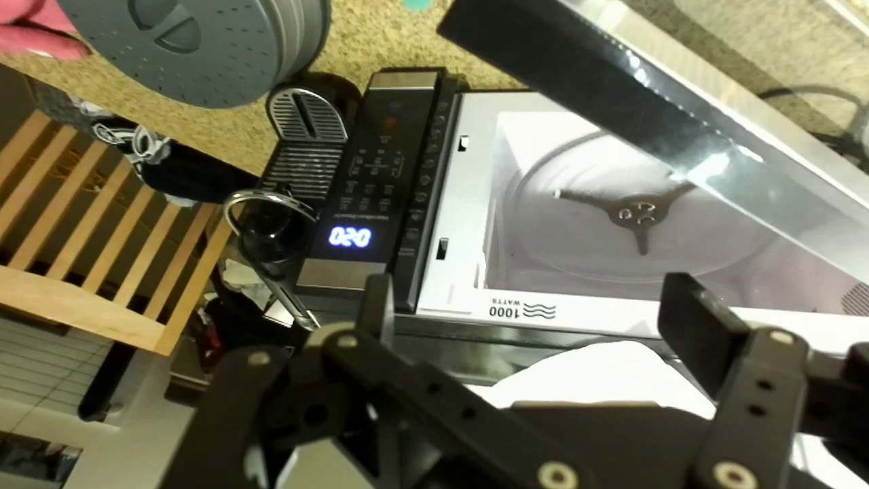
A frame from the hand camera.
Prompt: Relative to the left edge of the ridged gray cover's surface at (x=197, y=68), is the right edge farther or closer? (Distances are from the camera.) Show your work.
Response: Normal (right, down, forward): [-0.17, 0.83, -0.53]
Result: Closer

